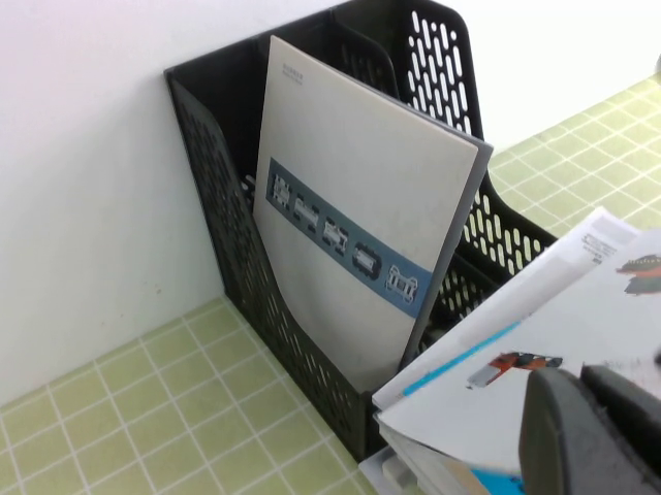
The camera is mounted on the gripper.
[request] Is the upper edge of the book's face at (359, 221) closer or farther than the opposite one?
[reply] Closer
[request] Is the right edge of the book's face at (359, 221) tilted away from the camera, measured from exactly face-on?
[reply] No
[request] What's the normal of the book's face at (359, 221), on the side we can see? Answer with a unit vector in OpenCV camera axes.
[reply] (-0.76, 0.25, -0.61)
